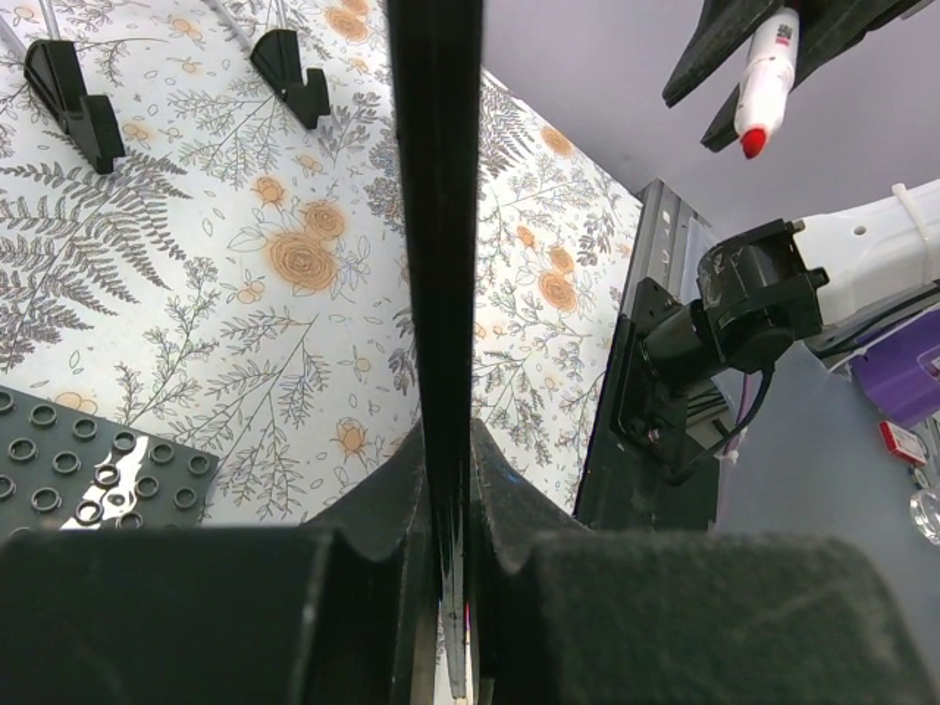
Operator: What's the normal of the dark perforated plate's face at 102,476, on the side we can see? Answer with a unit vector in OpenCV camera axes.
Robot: x=0.53, y=-0.47, z=-0.71
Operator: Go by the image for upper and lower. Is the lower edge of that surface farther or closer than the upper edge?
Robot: Closer.
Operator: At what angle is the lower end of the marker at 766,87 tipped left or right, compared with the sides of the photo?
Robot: 14 degrees left.
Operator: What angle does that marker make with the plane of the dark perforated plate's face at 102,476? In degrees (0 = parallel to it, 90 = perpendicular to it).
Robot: 6 degrees.
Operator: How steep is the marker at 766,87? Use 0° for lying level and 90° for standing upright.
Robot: 6 degrees.
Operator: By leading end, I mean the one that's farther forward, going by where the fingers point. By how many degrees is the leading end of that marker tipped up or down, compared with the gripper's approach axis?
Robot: 1 degree down.
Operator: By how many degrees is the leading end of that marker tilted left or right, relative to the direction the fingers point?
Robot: 25 degrees right.
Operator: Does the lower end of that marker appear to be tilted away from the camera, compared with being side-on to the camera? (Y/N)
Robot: N
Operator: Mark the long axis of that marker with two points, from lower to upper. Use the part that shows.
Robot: 748,158 and 786,7
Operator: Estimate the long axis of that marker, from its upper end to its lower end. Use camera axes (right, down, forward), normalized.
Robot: x=-0.41, y=0.69, z=-0.60
